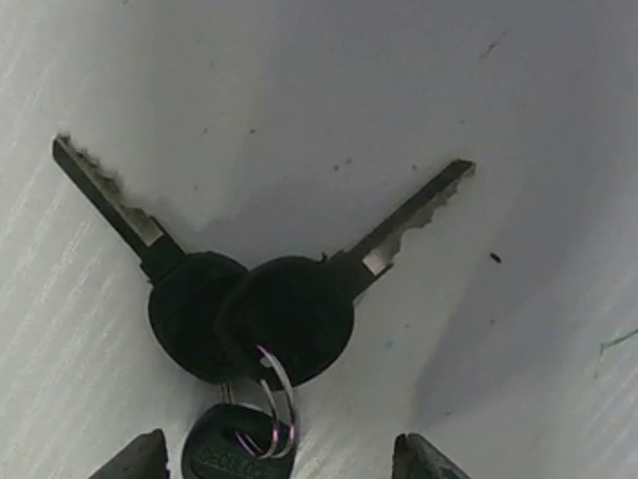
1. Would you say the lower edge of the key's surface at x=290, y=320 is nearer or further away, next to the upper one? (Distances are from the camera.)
Further away.
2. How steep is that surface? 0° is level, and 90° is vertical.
7°.
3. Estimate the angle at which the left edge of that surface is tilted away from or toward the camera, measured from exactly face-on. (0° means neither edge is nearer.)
Away by 2°.
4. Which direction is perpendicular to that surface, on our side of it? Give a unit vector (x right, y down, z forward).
(-0.01, 0.15, -0.99)
